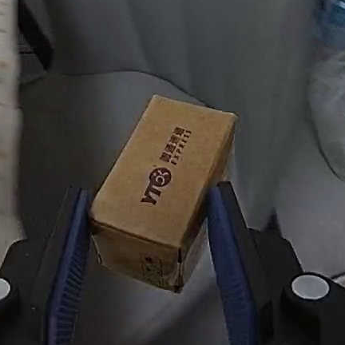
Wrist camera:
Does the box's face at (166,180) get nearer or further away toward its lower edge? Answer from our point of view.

nearer

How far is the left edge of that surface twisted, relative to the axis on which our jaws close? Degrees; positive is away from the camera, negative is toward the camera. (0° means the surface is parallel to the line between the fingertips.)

1

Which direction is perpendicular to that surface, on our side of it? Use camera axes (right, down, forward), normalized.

(0.03, -0.54, -0.84)

